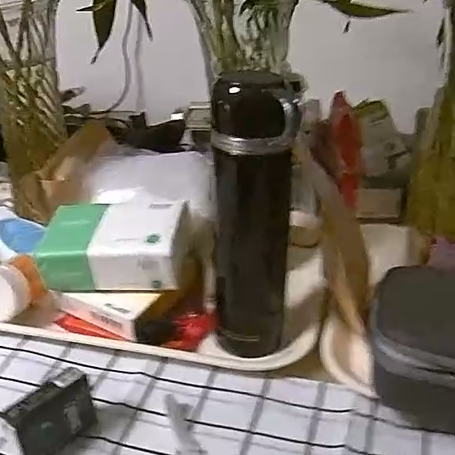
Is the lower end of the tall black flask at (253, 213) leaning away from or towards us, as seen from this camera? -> away
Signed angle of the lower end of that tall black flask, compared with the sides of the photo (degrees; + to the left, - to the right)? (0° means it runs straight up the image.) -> 0
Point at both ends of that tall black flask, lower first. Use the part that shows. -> (249, 357) and (250, 71)
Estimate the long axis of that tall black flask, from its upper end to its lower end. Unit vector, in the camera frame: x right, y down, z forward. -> x=0.01, y=0.89, z=0.46
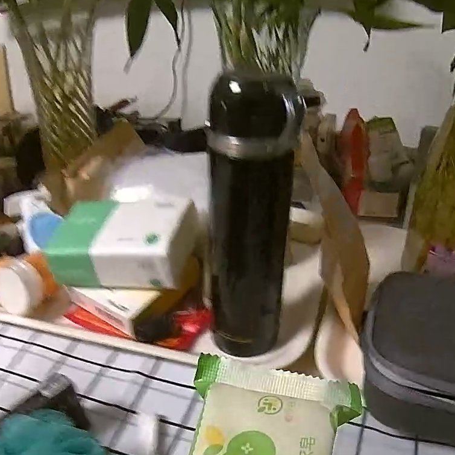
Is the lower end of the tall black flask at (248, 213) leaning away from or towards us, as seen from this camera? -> away
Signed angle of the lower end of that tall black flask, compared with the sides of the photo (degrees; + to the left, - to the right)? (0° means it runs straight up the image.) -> 2
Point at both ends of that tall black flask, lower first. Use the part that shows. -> (243, 356) and (254, 71)
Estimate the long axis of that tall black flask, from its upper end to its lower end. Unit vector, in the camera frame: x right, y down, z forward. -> x=0.00, y=0.86, z=0.51
